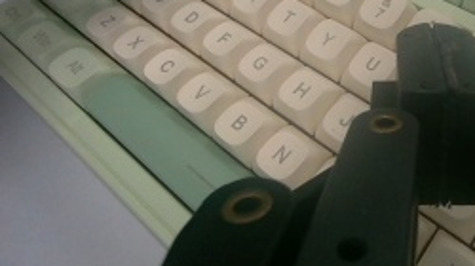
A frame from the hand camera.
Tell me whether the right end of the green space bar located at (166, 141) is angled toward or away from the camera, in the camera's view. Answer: toward the camera
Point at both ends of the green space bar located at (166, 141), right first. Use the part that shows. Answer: (230, 199) and (96, 78)
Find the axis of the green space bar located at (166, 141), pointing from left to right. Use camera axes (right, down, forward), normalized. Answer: [0.62, 0.52, -0.58]
